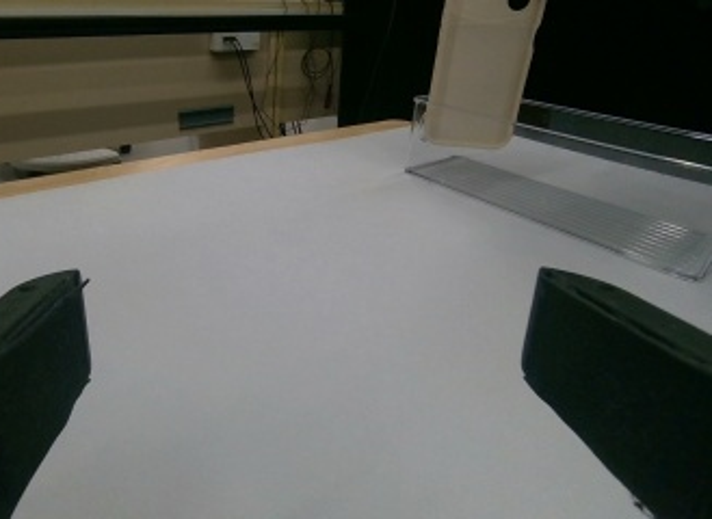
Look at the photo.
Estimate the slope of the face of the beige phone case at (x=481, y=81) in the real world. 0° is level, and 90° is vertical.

79°

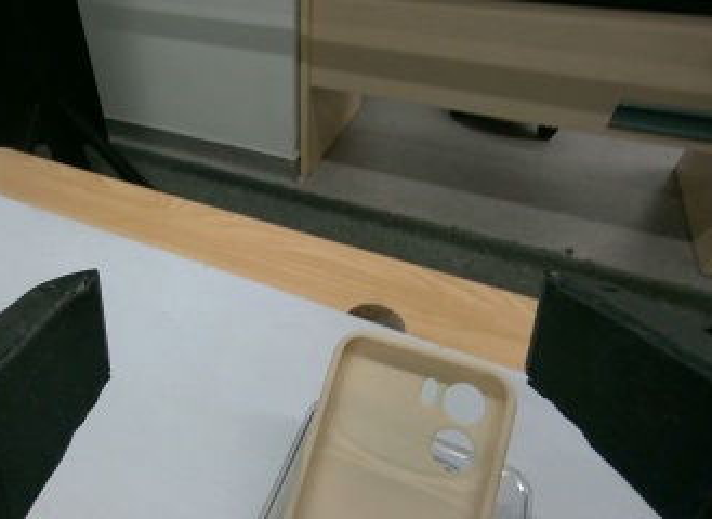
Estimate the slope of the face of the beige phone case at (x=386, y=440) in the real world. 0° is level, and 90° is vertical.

31°

